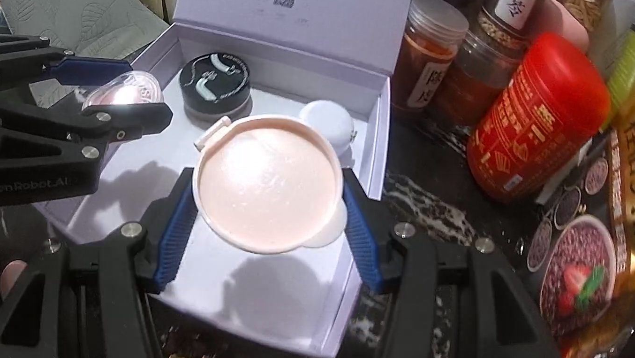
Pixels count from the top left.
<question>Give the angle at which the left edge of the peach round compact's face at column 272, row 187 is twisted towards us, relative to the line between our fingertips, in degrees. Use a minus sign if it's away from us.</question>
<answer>0</answer>
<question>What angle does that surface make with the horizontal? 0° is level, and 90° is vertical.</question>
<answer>6°</answer>
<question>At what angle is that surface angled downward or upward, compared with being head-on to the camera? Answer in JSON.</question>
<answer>{"direction": "up", "degrees": 19}</answer>
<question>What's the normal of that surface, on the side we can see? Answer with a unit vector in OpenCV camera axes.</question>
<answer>[0.16, -0.36, -0.92]</answer>
